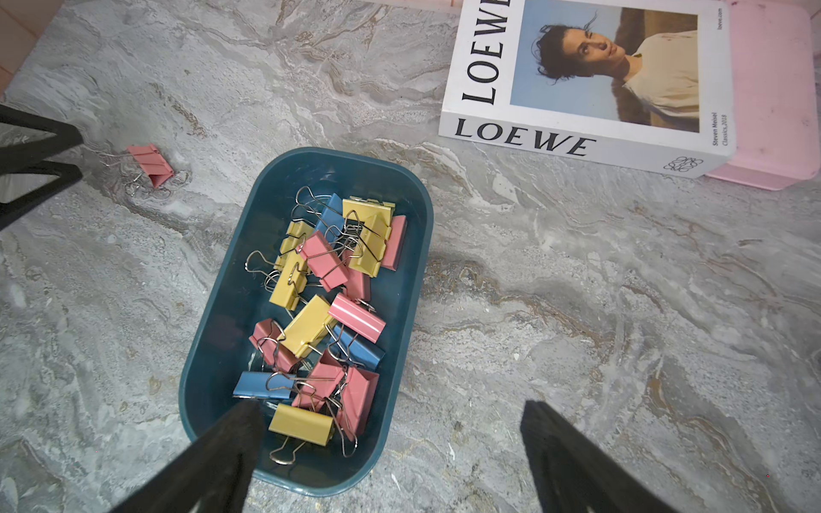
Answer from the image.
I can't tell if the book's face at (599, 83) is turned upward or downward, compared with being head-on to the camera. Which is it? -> upward
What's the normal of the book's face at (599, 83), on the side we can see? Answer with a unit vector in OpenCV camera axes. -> x=-0.01, y=-0.24, z=-0.97
